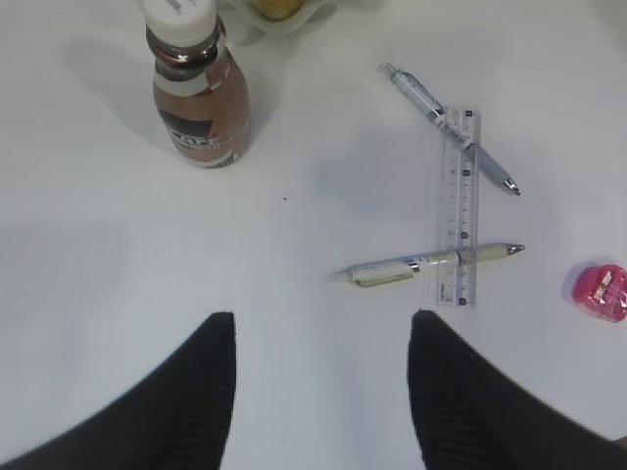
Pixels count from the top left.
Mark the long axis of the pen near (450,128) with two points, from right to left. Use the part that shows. (518,196) and (385,62)
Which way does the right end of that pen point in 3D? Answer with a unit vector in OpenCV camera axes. x=0.68, y=0.73, z=-0.07
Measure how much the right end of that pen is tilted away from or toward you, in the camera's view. 2 deg toward me
